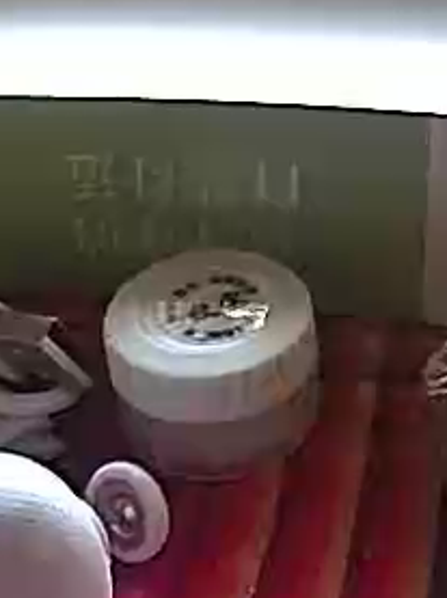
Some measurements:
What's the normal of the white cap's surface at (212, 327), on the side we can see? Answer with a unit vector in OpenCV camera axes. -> [-0.08, -0.79, -0.61]
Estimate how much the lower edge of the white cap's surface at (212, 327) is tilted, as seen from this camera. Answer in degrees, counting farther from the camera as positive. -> -51
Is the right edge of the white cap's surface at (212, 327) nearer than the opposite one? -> yes
